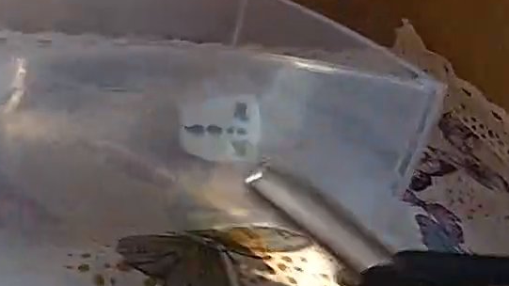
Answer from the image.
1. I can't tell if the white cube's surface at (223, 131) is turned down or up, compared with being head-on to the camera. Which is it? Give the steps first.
Normal (right, down, forward): [0.47, 0.55, -0.69]
Result: down
